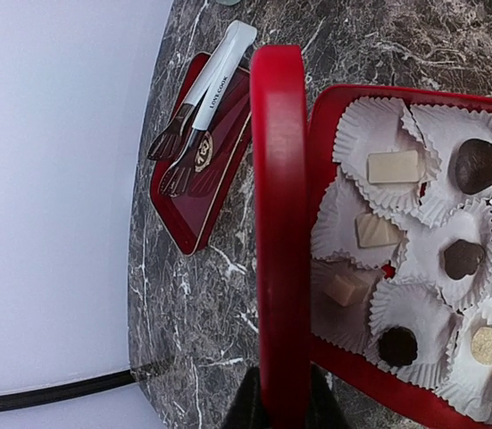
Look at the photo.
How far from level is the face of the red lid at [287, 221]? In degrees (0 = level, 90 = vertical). 46°
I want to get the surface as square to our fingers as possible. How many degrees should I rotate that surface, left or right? Turn it left by 4°
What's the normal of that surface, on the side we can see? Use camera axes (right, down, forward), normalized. (-0.06, 0.04, -1.00)
